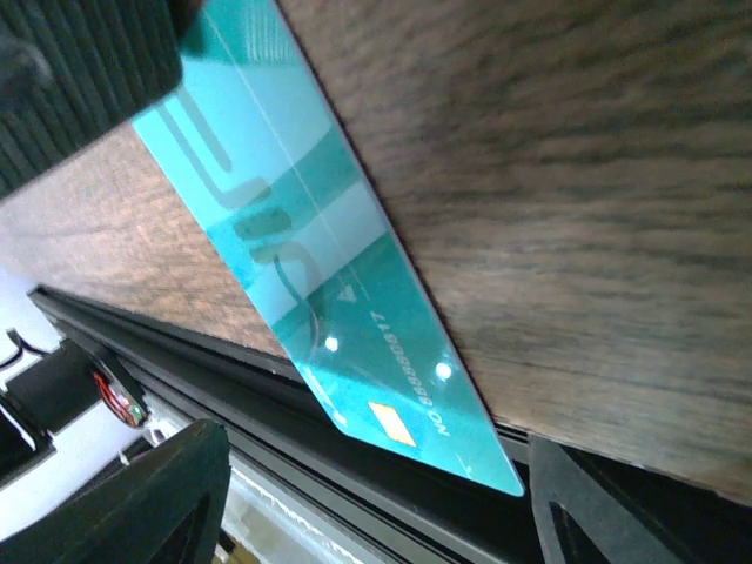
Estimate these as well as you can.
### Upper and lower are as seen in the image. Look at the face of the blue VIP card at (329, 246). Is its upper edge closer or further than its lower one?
Closer.

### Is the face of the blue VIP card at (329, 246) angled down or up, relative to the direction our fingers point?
Down.

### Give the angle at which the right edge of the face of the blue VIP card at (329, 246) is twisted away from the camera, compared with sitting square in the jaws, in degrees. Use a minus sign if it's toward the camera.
-37

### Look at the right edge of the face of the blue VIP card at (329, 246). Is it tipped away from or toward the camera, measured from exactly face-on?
Toward.

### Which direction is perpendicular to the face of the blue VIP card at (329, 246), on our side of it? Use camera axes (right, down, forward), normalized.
[-0.61, 0.57, -0.55]

